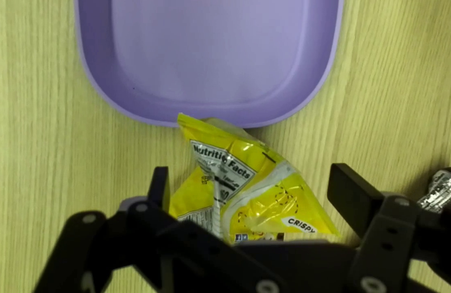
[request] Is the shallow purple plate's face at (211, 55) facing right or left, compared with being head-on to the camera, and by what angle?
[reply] Right by 4 degrees.
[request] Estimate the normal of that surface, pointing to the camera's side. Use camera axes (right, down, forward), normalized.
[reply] [0.12, 0.17, -0.98]
